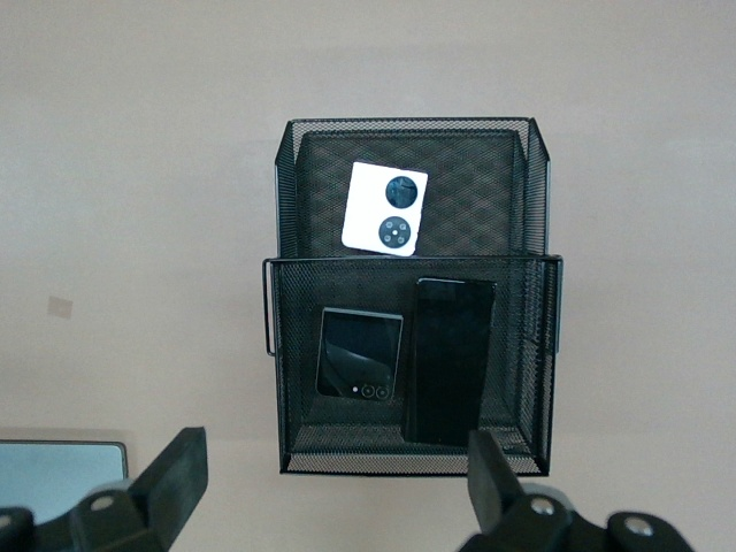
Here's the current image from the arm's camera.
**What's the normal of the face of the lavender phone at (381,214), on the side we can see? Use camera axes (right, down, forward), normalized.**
(-0.06, 0.13, -0.99)

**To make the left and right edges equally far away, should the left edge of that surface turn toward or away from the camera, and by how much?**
turn it 2 deg toward the camera

